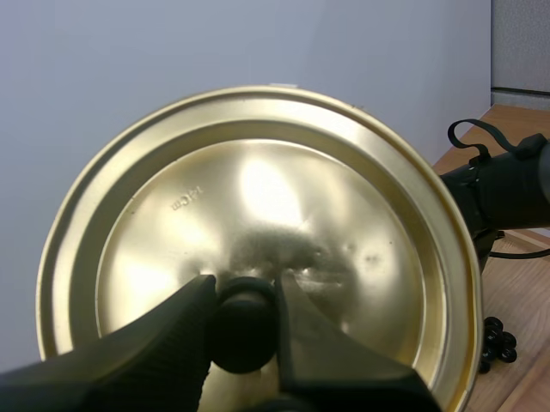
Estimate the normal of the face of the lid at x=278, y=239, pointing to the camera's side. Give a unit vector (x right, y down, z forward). (-0.09, 0.02, -1.00)
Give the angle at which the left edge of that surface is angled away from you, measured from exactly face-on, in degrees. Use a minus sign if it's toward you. 5
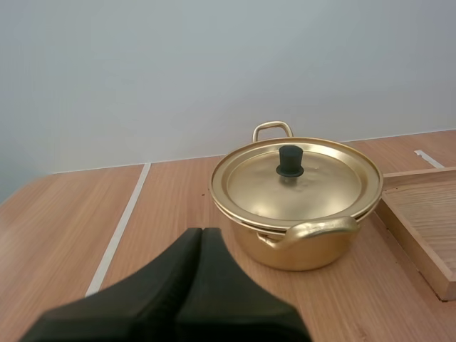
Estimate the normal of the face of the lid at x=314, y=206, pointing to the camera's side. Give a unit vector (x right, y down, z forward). (-0.12, -0.86, -0.50)
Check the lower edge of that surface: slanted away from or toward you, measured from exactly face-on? toward me
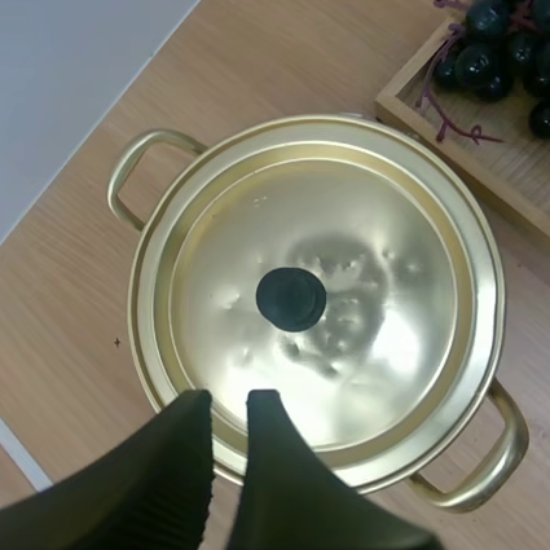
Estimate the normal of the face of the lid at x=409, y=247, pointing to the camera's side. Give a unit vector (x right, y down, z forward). (-0.27, -0.10, -0.96)
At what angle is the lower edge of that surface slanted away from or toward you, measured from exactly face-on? toward me by 9 deg
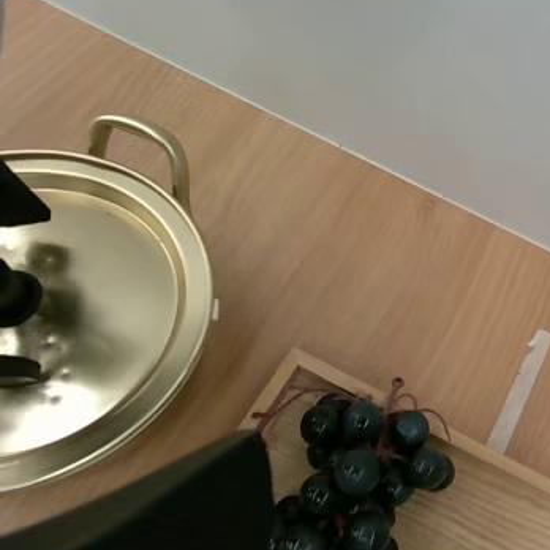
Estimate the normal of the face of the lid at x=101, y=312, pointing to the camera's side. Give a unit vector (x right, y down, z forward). (-0.02, -0.49, -0.87)
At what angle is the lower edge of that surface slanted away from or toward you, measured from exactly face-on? toward me by 27 deg
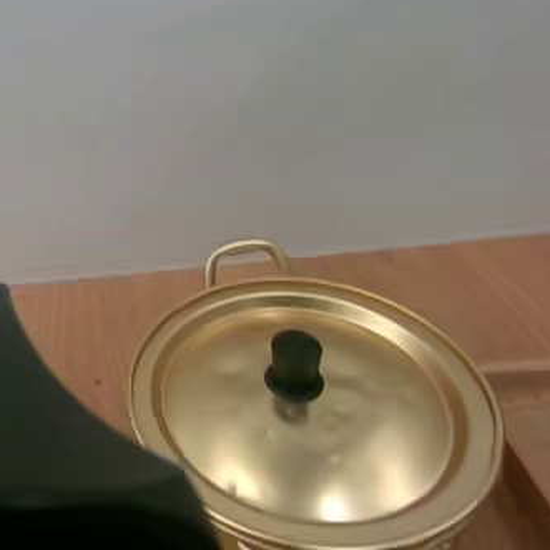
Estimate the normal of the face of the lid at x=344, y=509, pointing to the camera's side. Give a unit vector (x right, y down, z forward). (-0.01, -0.80, -0.59)
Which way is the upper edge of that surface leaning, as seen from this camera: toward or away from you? away from me
